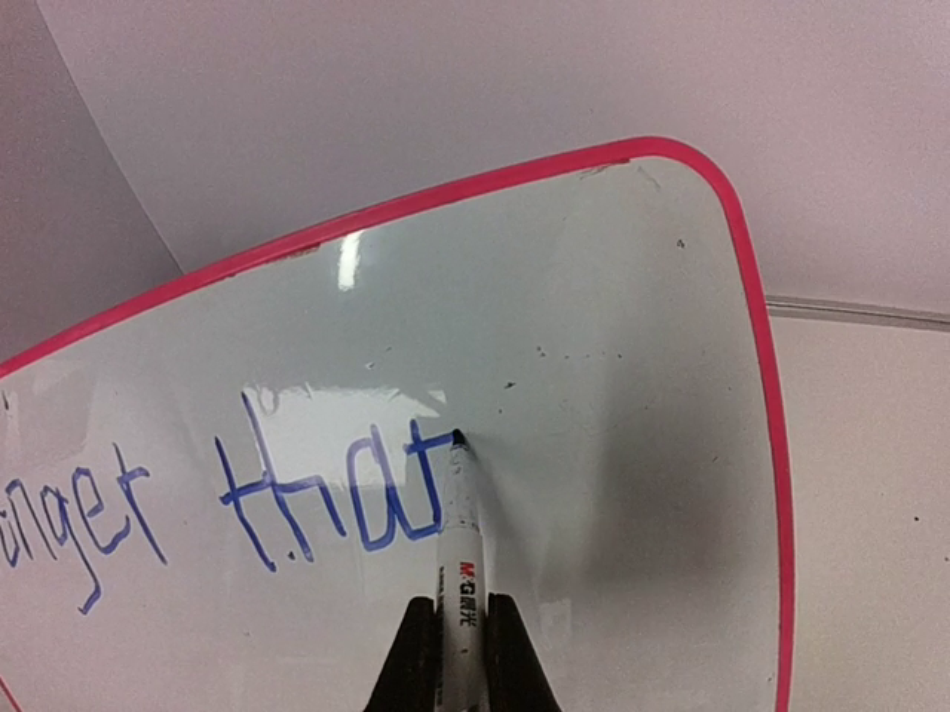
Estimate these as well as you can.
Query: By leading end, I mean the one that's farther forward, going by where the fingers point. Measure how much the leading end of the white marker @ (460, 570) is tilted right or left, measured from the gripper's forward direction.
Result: left by 1°
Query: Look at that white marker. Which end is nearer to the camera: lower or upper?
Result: lower
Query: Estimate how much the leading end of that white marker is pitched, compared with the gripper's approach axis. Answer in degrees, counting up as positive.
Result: -4
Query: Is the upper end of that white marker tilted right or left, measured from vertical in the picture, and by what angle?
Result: left by 1°
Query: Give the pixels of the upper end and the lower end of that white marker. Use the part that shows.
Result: (458, 429) and (463, 711)
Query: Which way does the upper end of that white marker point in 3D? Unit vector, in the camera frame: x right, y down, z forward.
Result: [-0.04, -0.38, 0.93]
